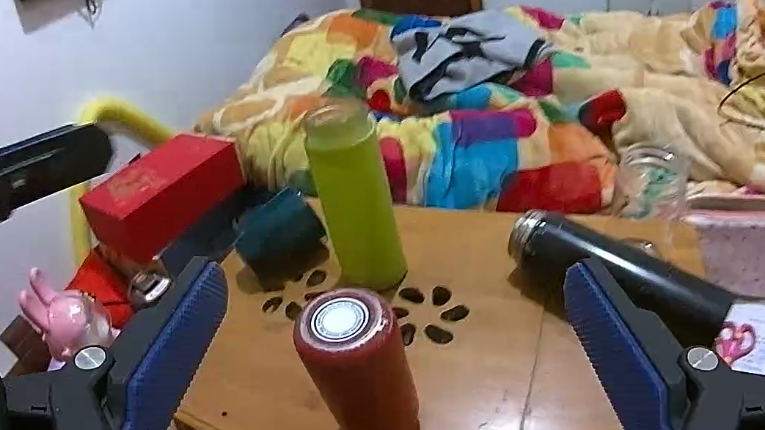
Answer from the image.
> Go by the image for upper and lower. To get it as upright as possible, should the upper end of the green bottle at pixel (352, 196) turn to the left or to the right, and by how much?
0 degrees
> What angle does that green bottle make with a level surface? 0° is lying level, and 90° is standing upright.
88 degrees
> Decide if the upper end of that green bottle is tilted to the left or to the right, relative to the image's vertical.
Left
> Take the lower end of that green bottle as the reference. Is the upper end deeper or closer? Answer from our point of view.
Closer
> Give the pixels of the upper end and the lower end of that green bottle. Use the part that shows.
(330, 101) and (376, 291)
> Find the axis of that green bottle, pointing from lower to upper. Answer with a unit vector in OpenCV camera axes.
[-0.17, -0.81, -0.56]
